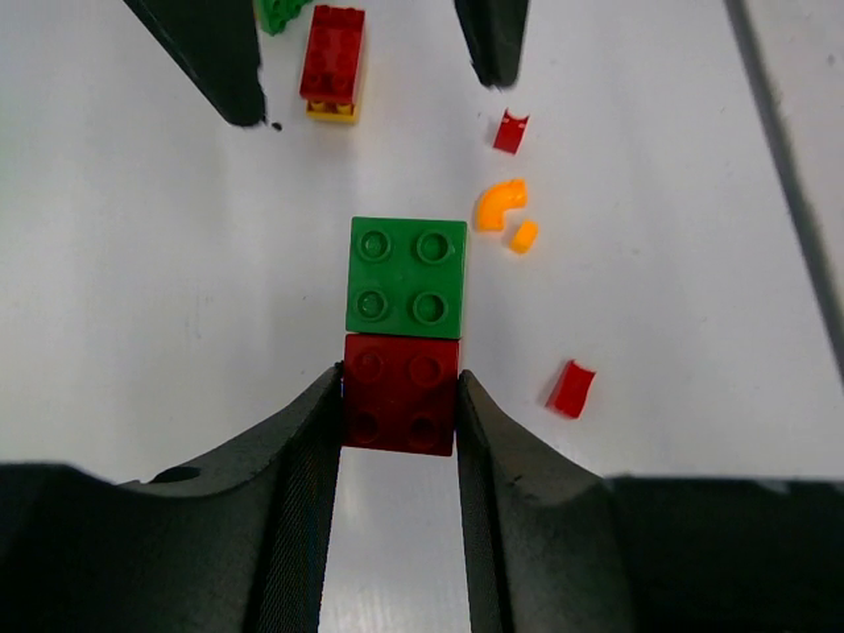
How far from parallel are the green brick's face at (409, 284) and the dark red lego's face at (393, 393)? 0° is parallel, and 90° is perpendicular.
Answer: 3 degrees
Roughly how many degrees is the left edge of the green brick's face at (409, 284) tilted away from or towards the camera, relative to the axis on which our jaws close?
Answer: 8 degrees away
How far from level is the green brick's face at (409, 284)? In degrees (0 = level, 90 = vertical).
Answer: 17 degrees
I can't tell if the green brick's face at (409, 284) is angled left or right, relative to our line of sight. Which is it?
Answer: left
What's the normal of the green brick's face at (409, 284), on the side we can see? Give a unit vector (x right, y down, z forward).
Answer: [-0.14, 0.01, -0.99]
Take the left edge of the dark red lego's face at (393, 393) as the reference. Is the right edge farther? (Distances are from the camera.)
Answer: no
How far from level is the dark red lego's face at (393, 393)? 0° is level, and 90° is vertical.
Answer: 19 degrees
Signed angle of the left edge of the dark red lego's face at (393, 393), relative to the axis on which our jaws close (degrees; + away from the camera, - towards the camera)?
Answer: 6
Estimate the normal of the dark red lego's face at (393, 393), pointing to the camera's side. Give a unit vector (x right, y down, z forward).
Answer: [-0.12, 0.06, -0.99]
